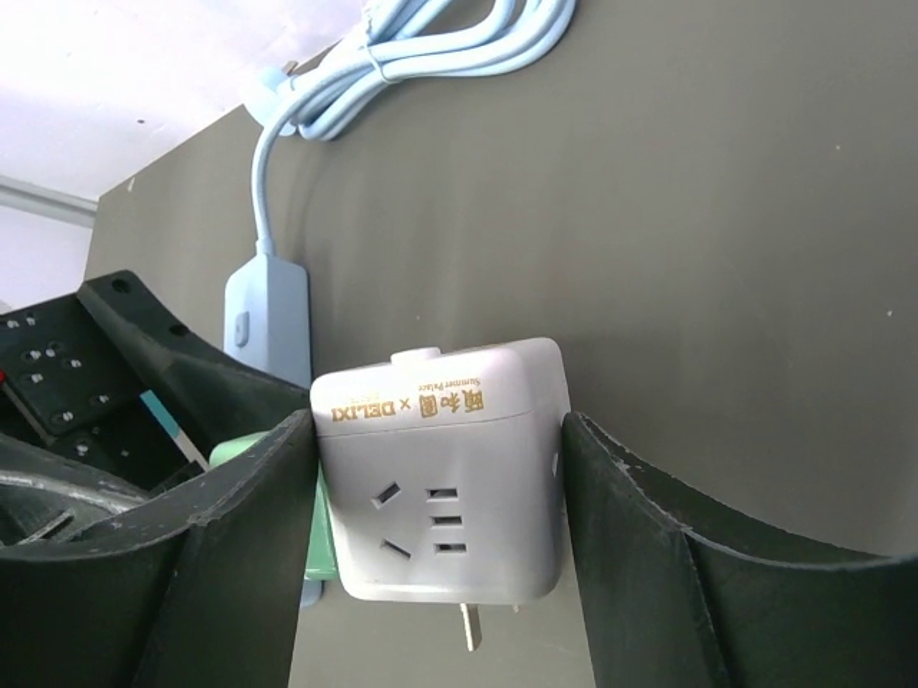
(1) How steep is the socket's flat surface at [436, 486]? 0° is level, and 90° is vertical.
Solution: 31 degrees
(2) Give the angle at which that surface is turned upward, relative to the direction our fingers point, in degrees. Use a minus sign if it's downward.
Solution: 43
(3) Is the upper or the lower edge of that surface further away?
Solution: the lower edge
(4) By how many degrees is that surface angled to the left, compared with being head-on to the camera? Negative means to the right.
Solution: 21
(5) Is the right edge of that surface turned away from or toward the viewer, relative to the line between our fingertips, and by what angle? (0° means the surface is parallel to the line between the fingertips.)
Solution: toward the viewer by 18 degrees
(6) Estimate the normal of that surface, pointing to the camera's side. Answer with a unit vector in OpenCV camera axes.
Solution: [-0.29, 0.11, -0.95]
